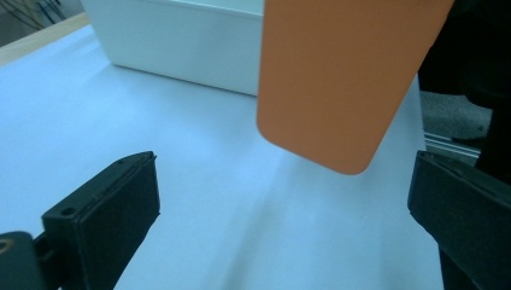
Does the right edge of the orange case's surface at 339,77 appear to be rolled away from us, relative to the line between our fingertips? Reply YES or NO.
NO
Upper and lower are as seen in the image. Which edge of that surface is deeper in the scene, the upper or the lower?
The lower edge.
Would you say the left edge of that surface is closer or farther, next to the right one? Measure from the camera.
Farther.
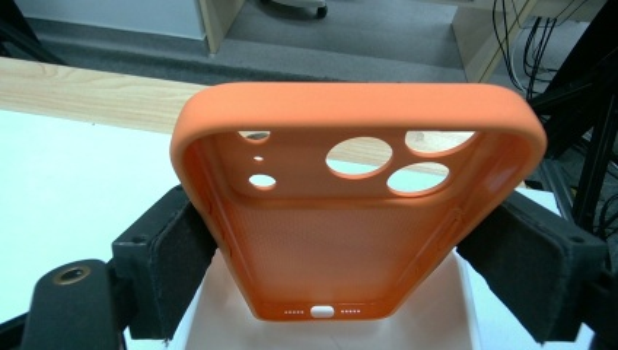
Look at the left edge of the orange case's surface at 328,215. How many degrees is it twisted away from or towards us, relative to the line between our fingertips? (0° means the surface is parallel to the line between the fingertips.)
0°.
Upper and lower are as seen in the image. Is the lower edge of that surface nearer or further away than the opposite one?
Further away.
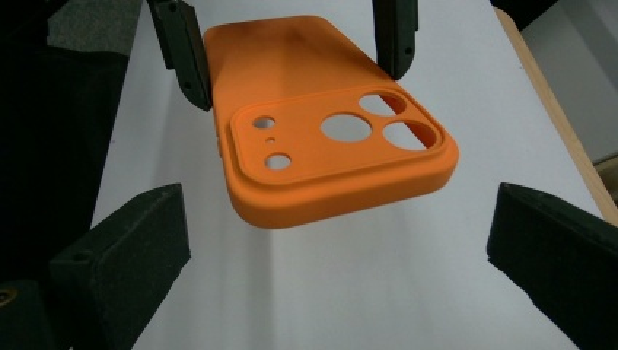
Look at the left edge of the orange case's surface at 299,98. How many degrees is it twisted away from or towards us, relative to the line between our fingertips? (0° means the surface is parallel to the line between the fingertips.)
0°.
